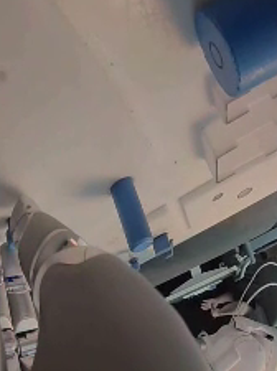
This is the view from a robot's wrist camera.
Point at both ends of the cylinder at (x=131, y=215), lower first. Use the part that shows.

(x=143, y=250) and (x=119, y=180)

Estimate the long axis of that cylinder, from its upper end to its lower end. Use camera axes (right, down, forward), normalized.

[0.38, 0.78, -0.50]

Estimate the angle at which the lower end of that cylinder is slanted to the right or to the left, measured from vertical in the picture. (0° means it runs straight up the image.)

19 deg right

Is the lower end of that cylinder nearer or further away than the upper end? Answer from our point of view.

nearer

